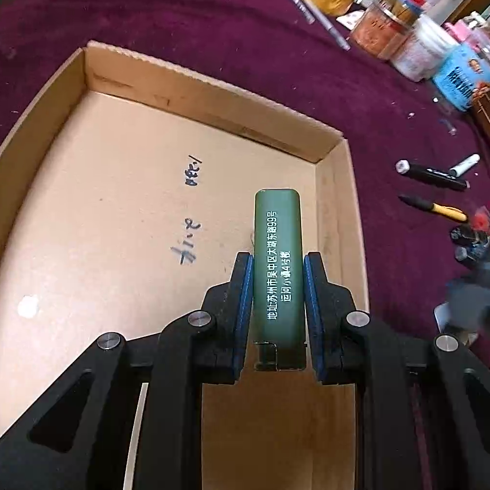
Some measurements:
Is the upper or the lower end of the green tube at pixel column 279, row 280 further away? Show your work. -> Ends: upper column 278, row 189; lower column 279, row 370
Axis, lower to upper (right, down, forward): [0.04, -0.94, 0.34]
Result: The upper end
